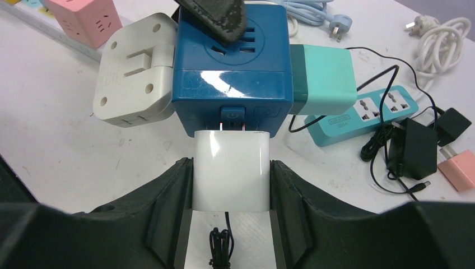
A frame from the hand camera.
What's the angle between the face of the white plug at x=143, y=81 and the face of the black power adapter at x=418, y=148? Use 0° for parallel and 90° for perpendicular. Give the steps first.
Normal (right, down, forward): [-0.40, -0.27, -0.88]
Other normal: [0.14, -0.49, -0.86]
Result: 34°
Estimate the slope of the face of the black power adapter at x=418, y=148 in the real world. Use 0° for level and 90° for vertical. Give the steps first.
Normal (right, down, forward): [0.14, -0.49, -0.86]
Up: [0.09, -0.46, -0.88]
Result: 3°
